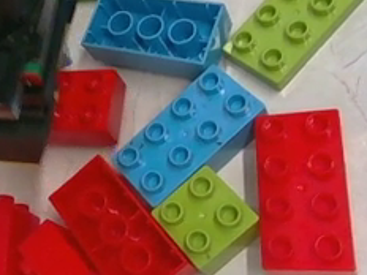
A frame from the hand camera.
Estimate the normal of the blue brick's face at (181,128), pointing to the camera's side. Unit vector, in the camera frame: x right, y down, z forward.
[-0.26, -0.35, -0.90]
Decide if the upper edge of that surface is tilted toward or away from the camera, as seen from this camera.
away from the camera
